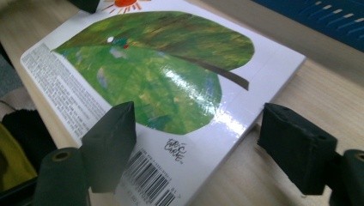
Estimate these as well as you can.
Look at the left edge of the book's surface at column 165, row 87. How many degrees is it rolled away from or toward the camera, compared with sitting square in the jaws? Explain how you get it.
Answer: Normal (right, down, forward): x=-0.16, y=-0.45, z=-0.88
Line between the fingertips: x=1.00, y=0.01, z=0.01
Result: Away from the camera by 10°.
